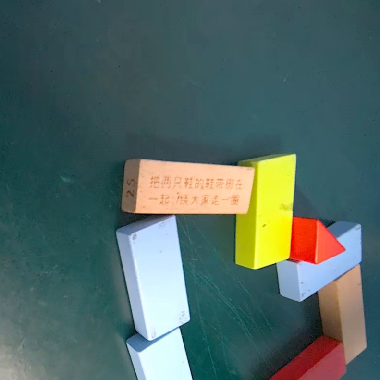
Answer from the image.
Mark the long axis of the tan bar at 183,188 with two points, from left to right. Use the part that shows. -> 122,187 and 253,190
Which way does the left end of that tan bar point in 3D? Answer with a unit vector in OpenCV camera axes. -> [-0.76, -0.03, -0.65]
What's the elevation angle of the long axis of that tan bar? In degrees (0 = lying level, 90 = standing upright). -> 0°
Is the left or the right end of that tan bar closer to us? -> Left
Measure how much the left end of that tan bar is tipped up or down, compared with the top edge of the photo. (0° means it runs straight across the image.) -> 1° up
